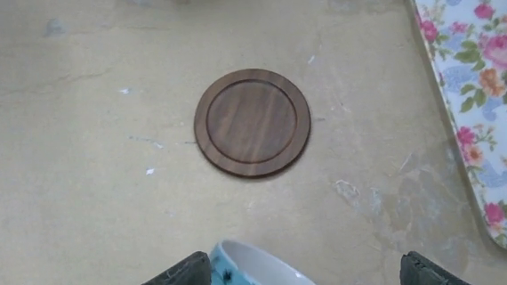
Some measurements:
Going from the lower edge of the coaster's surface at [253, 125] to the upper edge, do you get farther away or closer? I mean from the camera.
farther away

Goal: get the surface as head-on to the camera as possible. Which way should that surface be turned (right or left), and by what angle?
turn it right by 6 deg

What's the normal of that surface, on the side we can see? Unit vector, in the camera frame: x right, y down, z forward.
[-0.10, -0.38, -0.92]

